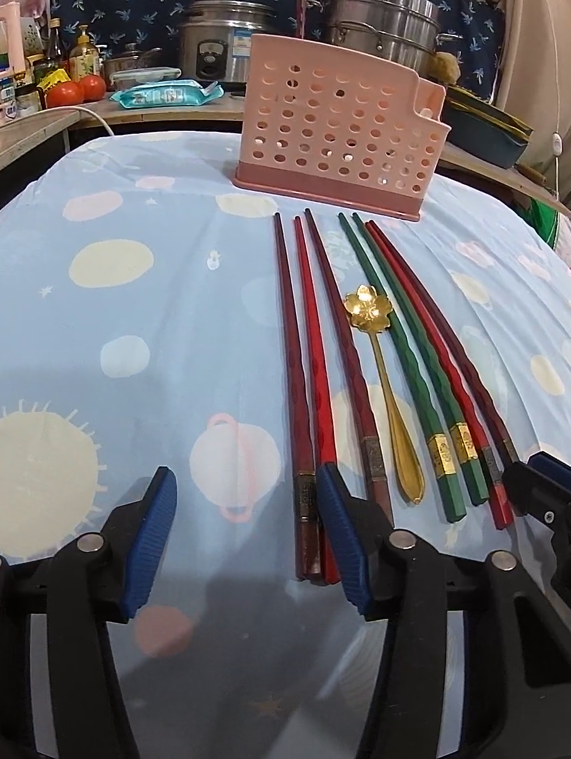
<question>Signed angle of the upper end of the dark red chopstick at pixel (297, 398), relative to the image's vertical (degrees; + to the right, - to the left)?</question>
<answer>-5</answer>
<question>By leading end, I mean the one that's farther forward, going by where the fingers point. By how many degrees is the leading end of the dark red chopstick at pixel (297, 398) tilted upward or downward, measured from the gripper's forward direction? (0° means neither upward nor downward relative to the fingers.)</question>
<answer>37° up</answer>
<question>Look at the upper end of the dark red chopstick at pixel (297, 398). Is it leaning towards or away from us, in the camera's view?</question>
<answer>away</answer>
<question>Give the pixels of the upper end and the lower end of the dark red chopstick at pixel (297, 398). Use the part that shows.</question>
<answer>(276, 213) and (309, 583)</answer>
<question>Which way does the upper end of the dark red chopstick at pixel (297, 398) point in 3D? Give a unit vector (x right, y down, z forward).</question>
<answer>[-0.06, -0.80, 0.60]</answer>
